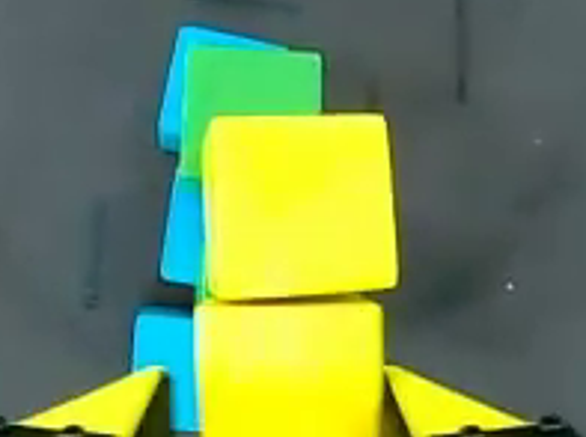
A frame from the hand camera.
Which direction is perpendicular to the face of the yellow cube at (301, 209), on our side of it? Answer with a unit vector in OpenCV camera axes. x=0.12, y=-0.07, z=-0.99
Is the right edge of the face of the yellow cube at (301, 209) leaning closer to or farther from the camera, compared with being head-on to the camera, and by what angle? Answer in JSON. {"direction": "farther", "degrees": 8}
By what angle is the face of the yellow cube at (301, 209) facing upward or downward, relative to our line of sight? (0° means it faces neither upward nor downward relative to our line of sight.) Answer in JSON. {"direction": "up", "degrees": 5}
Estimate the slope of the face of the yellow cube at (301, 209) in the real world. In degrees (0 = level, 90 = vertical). 3 degrees.
